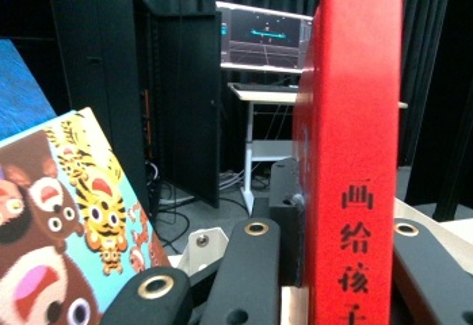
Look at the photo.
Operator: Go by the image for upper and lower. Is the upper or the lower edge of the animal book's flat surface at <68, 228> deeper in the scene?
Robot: the upper edge
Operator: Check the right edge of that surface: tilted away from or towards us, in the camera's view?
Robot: away from us
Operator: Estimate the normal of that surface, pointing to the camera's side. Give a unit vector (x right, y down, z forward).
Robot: x=0.96, y=-0.29, z=-0.07
